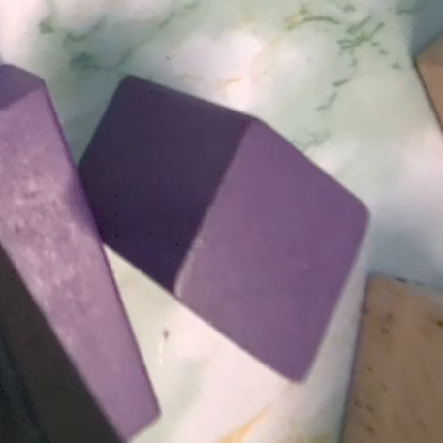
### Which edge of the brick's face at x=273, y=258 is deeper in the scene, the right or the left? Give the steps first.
Normal (right, down, forward): x=0.70, y=0.26, z=-0.67
Result: the right edge

